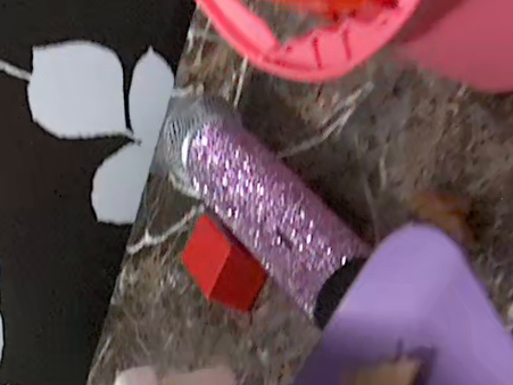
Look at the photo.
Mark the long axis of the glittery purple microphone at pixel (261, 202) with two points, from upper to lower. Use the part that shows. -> (169, 105) and (350, 295)
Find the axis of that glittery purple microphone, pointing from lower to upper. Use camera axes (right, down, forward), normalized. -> [-0.37, -0.34, 0.87]
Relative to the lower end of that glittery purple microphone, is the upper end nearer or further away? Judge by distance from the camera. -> further away
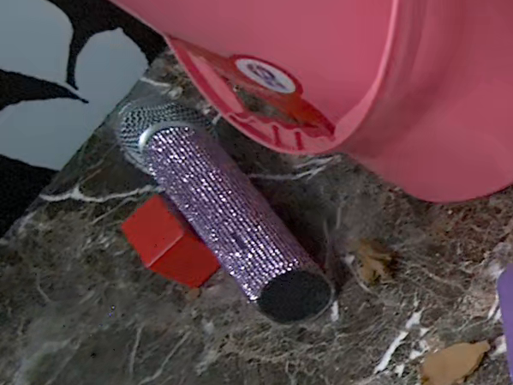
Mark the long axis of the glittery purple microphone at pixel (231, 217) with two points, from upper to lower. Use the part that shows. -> (132, 98) and (312, 317)
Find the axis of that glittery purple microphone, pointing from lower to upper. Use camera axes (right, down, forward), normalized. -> [-0.29, -0.44, 0.85]
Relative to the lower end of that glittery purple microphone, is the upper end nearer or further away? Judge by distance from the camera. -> further away
